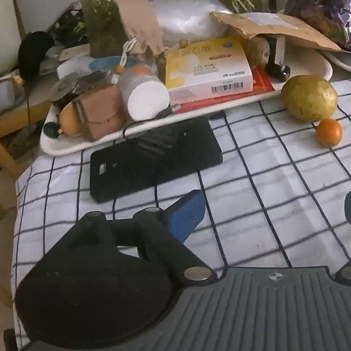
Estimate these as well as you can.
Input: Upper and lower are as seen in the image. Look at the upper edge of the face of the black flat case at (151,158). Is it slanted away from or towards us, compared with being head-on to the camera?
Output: away
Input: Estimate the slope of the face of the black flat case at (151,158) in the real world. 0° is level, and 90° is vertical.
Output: 6°
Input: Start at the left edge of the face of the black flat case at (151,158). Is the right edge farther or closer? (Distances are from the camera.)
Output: closer
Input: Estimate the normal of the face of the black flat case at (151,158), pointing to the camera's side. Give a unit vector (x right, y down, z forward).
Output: [-0.19, -0.53, -0.83]
